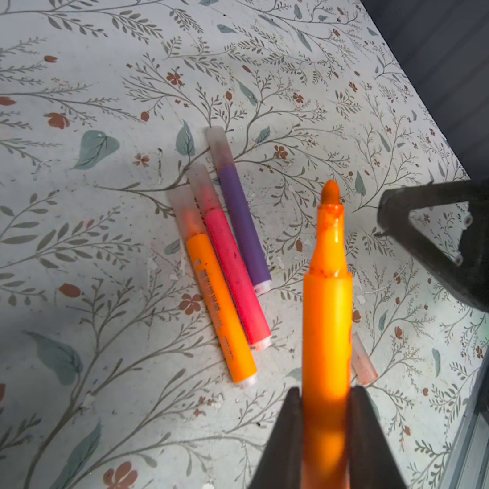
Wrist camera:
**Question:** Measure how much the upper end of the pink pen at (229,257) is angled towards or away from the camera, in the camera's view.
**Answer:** 14° away from the camera

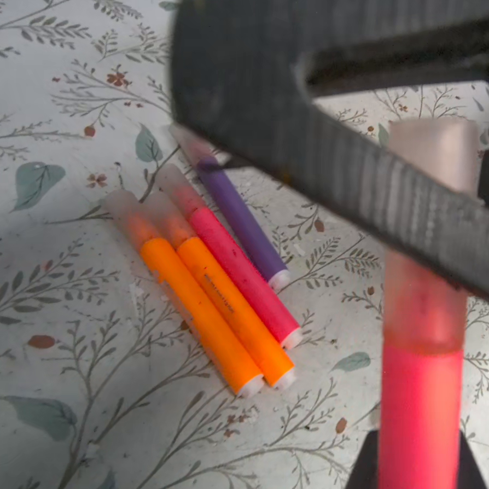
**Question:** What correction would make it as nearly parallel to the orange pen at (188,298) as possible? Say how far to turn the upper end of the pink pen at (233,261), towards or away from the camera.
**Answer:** 0°

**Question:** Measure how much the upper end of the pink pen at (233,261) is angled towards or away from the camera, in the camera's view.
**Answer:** 24° away from the camera

